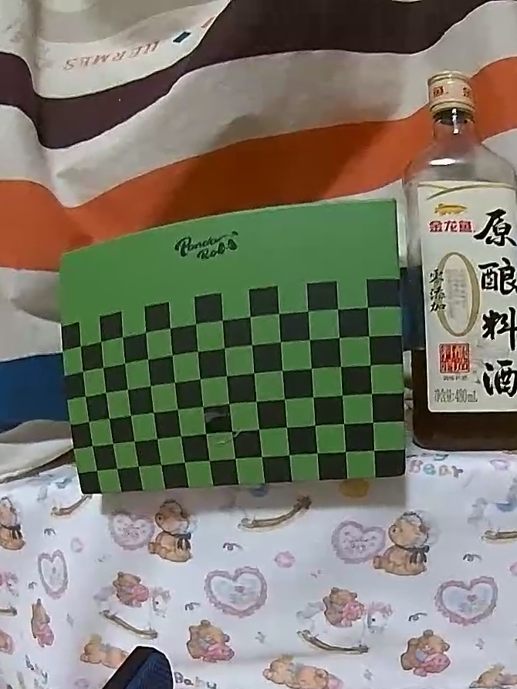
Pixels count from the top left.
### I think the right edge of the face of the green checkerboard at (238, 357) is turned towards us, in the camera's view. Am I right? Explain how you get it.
Normal (right, down, forward): (-0.21, -0.01, -0.98)
Result: Yep.

